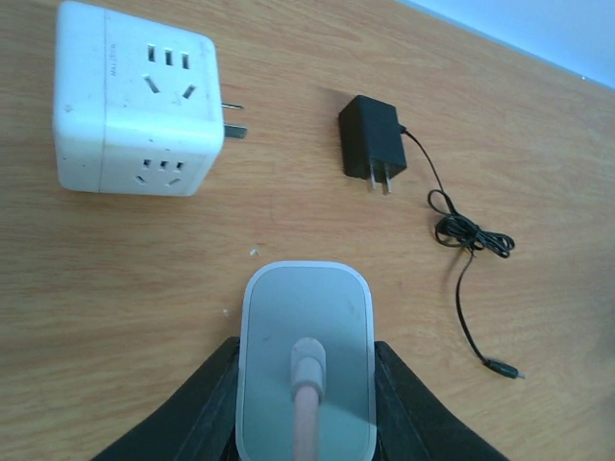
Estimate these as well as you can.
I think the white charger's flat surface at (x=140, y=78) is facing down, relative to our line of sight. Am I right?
No.

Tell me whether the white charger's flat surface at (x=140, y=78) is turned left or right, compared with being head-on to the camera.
Right.

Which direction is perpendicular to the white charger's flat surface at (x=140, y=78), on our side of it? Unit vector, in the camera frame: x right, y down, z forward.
x=0.49, y=-0.31, z=-0.81

